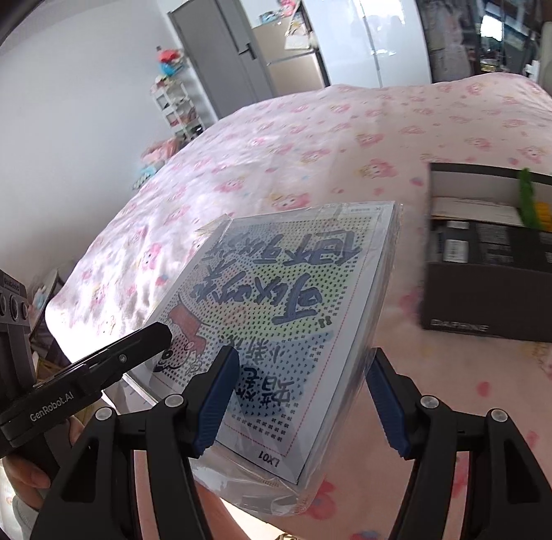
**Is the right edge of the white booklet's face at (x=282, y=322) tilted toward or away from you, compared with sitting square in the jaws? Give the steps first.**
Normal (right, down, forward): (-0.43, -0.63, -0.64)
Line between the fingertips: (1.00, 0.00, -0.09)
Result: Toward.

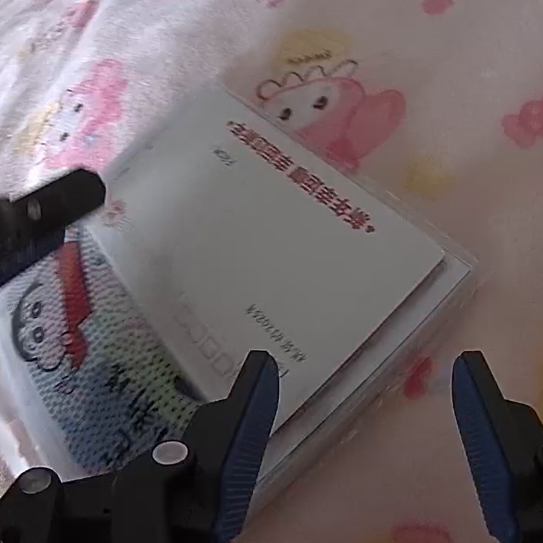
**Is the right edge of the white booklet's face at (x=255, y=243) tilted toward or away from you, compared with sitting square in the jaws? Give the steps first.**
Normal (right, down, forward): (-0.36, -0.39, -0.85)
Line between the fingertips: (0.98, 0.01, -0.19)
Result: Toward.

